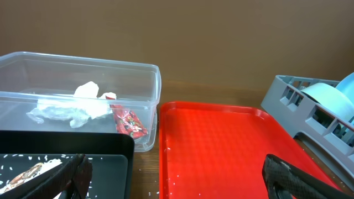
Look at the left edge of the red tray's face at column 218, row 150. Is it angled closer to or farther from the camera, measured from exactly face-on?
closer
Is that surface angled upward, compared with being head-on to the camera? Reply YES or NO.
YES
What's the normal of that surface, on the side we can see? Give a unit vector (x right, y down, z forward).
[0.14, -0.86, -0.49]
